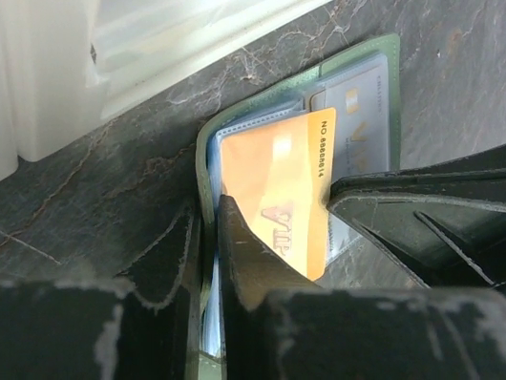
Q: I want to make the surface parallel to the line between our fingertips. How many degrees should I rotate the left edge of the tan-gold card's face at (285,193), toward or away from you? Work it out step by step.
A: Normal (right, down, forward): x=0.62, y=0.35, z=-0.71
Line between the fingertips: x=1.00, y=-0.01, z=0.09
Result: Turn it 33° away from me
